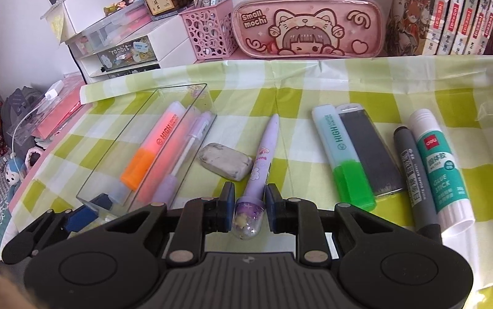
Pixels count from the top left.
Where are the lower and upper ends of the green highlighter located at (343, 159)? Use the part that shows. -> (362, 214) and (320, 104)
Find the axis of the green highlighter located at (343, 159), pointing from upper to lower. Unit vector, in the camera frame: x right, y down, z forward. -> (0.02, 0.73, -0.68)
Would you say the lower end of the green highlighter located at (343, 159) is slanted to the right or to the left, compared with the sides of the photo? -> Right
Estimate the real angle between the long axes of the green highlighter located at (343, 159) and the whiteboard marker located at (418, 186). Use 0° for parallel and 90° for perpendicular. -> 12°
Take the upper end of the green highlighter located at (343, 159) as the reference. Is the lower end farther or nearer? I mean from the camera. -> Nearer
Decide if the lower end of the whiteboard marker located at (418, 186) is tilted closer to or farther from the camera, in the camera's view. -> Closer
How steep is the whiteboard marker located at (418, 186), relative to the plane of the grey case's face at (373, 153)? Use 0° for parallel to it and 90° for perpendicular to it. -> 0°
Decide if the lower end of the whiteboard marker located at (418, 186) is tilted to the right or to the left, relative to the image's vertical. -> Right
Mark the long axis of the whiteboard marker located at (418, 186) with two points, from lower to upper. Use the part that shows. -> (430, 247) and (399, 127)
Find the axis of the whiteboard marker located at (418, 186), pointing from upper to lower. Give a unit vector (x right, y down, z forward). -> (-0.18, 0.76, -0.62)
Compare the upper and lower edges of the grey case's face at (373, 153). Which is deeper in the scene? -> Upper
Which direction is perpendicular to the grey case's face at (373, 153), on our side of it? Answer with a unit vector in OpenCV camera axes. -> (-0.17, -0.65, -0.74)
